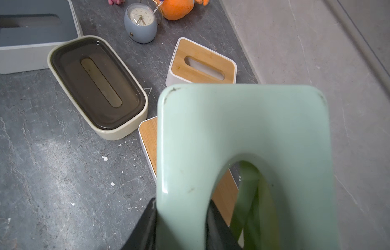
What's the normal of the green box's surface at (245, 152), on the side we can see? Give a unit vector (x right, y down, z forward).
(0.13, -0.11, -0.99)

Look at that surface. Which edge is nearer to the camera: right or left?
left

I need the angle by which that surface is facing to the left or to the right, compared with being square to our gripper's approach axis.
4 degrees right

